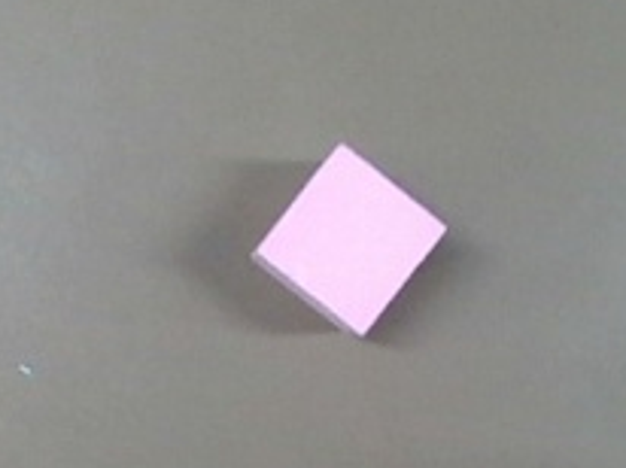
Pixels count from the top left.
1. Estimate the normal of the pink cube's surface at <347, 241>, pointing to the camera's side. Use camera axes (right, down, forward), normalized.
(0.11, -0.08, -0.99)
